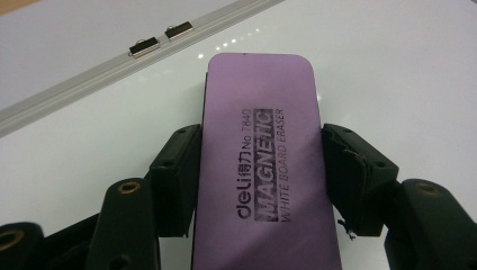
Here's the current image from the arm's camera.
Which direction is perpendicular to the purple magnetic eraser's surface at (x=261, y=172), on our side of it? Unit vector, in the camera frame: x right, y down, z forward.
[0.03, -0.42, -0.91]
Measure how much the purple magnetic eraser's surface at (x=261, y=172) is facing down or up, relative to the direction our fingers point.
42 deg up.
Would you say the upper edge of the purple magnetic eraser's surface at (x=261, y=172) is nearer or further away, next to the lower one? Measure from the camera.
Further away.
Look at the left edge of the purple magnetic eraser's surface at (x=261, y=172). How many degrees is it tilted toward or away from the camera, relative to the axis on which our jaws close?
2 deg toward the camera.
